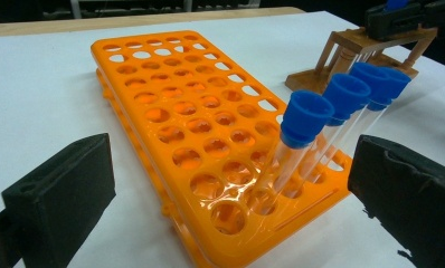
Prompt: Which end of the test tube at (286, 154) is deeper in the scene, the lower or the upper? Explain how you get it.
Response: Ends: upper (317, 94); lower (257, 213)
Axis, lower to upper (right, down, forward): x=0.10, y=-0.65, z=-0.75
Result: Lower

